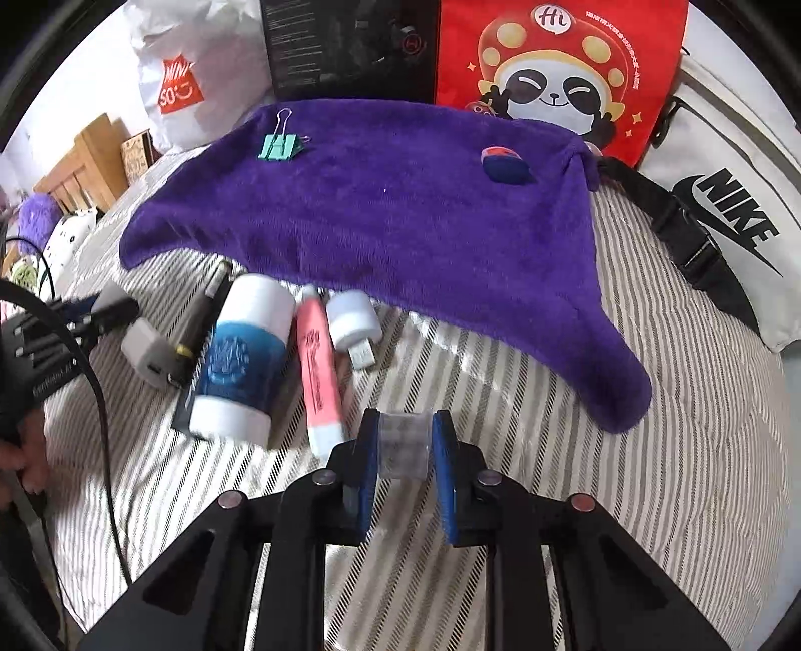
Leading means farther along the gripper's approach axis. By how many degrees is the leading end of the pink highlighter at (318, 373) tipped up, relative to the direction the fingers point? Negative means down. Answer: 47
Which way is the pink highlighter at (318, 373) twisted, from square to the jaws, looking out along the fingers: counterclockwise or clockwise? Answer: Counterclockwise
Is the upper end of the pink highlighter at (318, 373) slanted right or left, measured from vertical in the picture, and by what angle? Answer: Left by 7 deg
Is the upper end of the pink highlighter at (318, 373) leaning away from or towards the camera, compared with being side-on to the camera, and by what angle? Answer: Away by 26 deg
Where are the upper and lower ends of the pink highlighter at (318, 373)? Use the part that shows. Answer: (310, 287) and (332, 459)
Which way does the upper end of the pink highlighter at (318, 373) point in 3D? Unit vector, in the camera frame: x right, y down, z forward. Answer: (-0.23, -0.84, 0.50)
